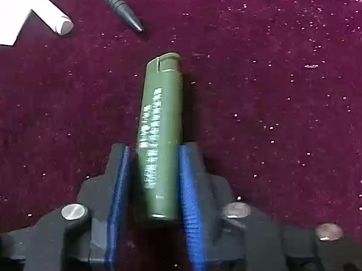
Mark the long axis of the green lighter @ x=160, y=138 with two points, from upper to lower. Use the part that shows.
x=164, y=52 and x=155, y=223

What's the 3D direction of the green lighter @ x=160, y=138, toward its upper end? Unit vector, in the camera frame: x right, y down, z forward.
[0.00, -0.87, 0.49]

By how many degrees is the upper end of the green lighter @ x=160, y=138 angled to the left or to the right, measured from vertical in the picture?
3° to the right

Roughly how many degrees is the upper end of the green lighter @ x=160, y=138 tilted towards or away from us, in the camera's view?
32° away from us

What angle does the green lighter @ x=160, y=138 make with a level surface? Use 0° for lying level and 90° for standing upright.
3°

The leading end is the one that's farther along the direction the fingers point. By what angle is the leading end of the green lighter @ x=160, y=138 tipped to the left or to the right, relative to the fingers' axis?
4° to the right

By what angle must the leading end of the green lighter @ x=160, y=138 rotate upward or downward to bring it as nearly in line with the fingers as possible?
turn it 34° downward

